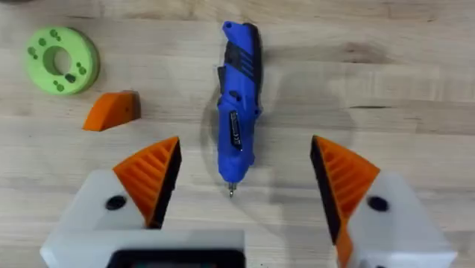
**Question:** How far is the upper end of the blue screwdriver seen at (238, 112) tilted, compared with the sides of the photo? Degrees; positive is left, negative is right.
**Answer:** -4

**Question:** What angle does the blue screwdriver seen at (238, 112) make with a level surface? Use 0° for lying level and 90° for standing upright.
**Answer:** 3°

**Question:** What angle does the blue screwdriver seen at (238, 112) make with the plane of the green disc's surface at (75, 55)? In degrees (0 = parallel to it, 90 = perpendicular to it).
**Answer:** 3°

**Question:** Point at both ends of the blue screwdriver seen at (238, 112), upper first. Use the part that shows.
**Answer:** (245, 22) and (231, 197)

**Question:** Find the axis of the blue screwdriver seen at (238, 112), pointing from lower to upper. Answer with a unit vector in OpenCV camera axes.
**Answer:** (0.08, -0.99, -0.13)

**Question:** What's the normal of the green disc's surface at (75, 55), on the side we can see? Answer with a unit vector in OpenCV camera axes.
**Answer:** (-0.03, 0.18, -0.98)

